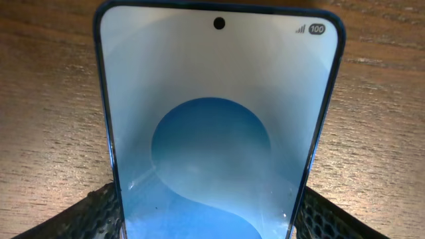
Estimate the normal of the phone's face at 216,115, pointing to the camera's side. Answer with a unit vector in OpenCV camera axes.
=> (-0.01, 0.40, -0.92)
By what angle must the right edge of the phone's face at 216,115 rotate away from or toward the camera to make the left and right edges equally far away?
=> 0 deg
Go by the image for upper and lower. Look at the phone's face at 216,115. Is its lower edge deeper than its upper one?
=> yep
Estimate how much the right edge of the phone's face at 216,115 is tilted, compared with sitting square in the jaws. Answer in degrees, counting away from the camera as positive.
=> -1
